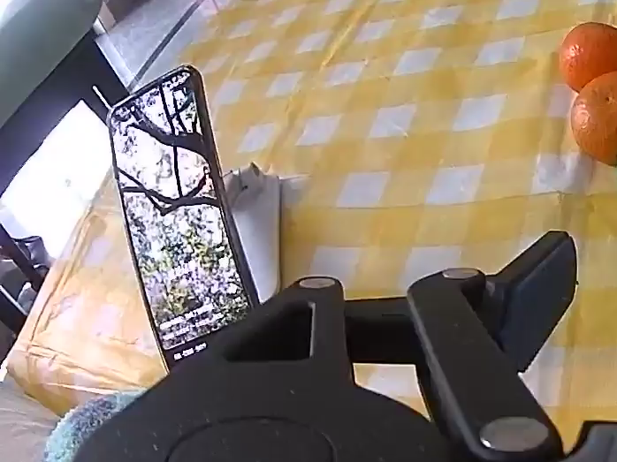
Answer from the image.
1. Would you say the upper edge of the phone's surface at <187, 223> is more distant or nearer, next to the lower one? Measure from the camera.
More distant
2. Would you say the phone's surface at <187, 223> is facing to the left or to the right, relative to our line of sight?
To the left
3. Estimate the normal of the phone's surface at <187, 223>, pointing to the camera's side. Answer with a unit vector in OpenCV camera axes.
x=-0.21, y=-0.17, z=-0.96
